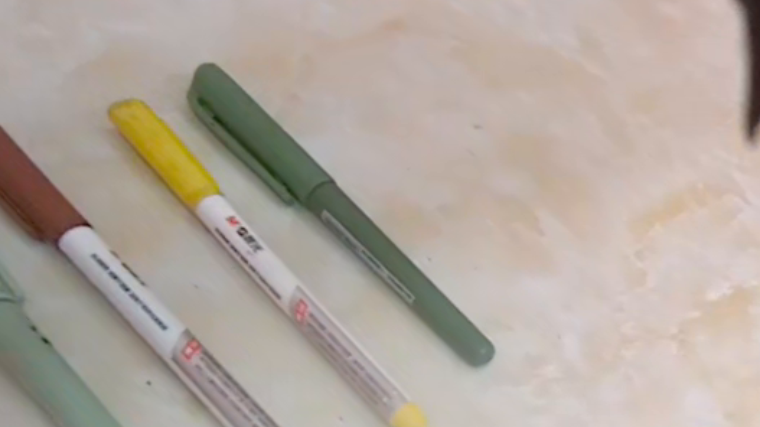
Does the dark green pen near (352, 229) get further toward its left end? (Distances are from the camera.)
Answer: yes
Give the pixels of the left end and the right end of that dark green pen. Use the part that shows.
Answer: (189, 74) and (490, 359)
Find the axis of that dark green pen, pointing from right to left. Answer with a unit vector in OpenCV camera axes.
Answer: x=-0.64, y=-0.62, z=0.45
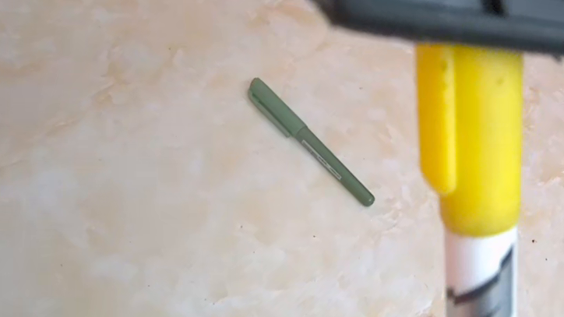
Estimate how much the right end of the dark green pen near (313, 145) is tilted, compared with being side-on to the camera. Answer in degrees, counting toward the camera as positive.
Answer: 19
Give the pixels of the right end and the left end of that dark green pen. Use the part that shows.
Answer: (373, 203) and (248, 84)
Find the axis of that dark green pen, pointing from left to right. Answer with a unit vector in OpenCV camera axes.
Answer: x=0.68, y=0.65, z=-0.34
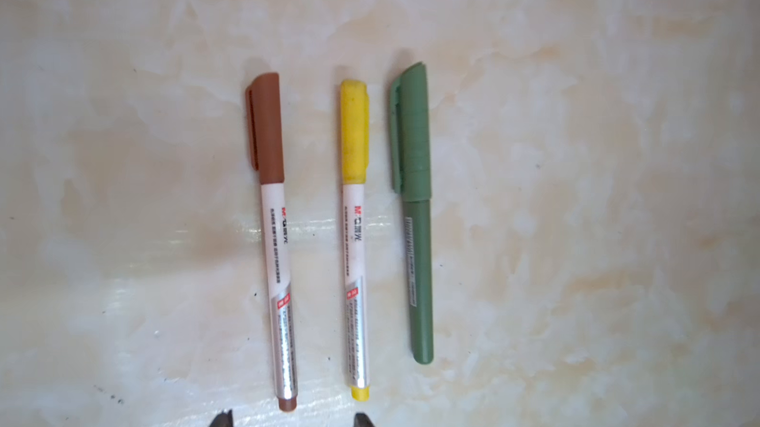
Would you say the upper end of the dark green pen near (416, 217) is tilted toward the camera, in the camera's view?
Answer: yes
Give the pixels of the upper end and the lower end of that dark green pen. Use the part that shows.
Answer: (406, 66) and (425, 363)
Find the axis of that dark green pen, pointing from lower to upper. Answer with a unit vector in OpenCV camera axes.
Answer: x=-0.09, y=-0.99, z=-0.11
